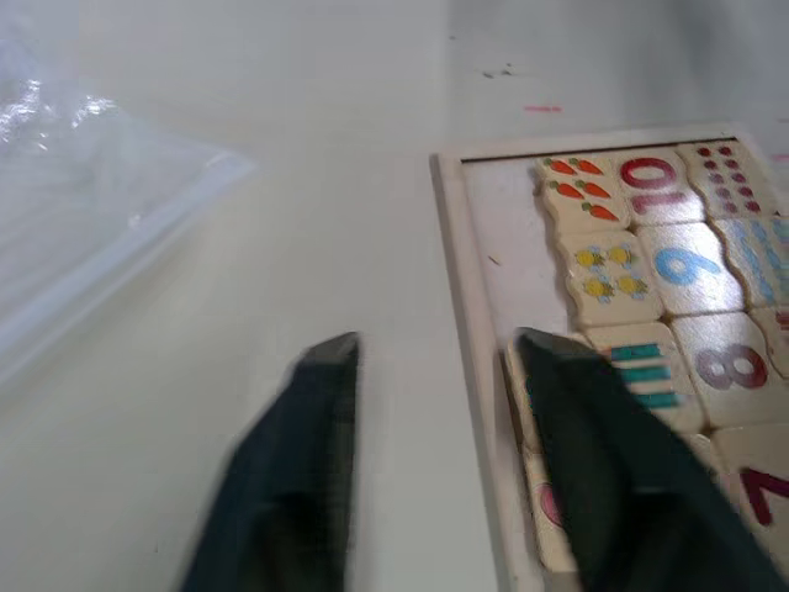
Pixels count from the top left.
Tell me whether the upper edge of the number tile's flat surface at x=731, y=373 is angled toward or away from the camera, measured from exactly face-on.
away from the camera
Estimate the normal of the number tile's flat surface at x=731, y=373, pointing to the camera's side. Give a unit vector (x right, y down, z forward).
x=-0.02, y=-0.46, z=-0.89
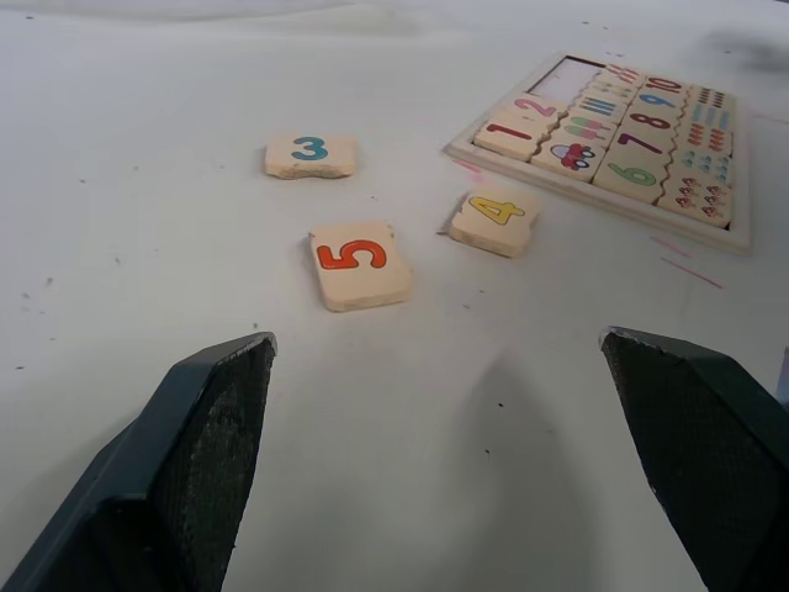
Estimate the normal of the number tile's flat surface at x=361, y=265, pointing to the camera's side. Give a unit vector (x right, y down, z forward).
x=0.14, y=-0.71, z=-0.69
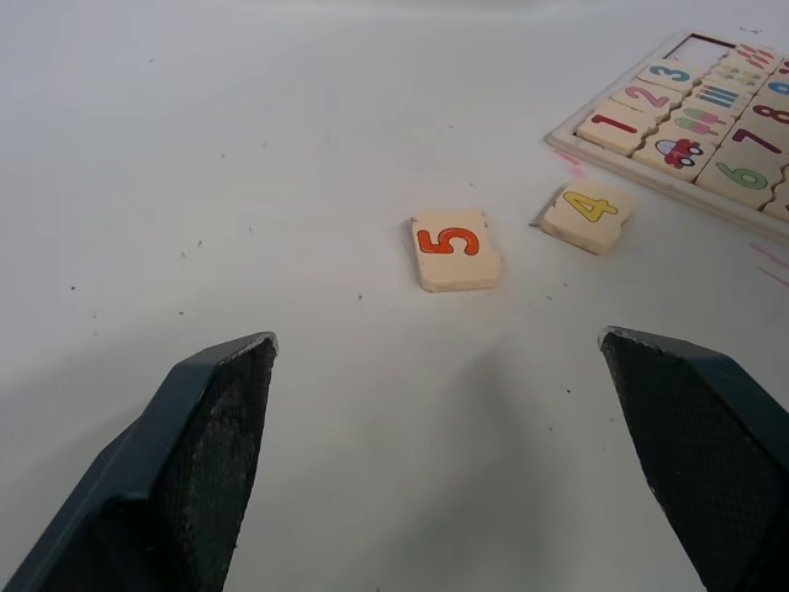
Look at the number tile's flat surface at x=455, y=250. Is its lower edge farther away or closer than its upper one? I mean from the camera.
closer
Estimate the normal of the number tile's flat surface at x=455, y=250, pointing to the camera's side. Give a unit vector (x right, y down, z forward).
x=0.07, y=-0.65, z=-0.76
